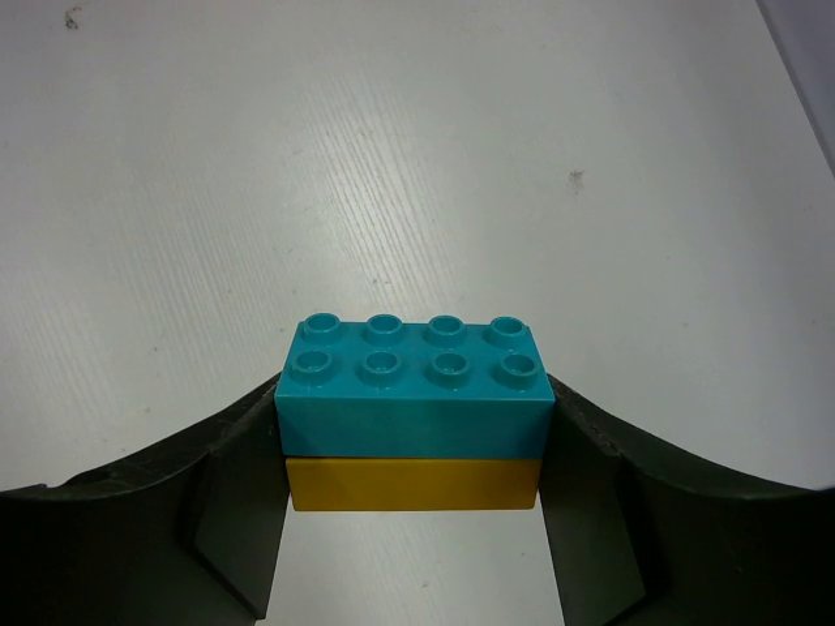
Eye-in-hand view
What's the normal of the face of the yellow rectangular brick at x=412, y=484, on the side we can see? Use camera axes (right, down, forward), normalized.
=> (0.02, 0.53, -0.85)
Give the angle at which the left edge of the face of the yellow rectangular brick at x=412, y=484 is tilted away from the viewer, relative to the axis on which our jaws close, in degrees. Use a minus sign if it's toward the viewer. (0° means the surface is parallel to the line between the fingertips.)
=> -2
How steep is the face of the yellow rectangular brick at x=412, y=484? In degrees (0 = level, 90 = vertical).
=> 43 degrees
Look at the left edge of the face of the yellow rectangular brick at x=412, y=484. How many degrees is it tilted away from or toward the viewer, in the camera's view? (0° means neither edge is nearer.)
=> toward by 1 degree
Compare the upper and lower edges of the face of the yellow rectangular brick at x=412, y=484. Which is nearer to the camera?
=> upper
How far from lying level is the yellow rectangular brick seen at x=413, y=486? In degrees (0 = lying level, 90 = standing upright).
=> 13 degrees
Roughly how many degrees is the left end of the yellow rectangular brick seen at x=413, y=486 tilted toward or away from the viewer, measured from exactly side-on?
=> toward by 1 degree
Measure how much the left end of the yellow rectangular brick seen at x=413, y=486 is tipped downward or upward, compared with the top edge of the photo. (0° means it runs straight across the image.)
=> 0 degrees
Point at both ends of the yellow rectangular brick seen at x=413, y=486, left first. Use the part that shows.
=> x=284, y=486 and x=542, y=485
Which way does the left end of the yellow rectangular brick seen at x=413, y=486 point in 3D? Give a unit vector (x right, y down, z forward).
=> (-1.00, 0.00, -0.03)
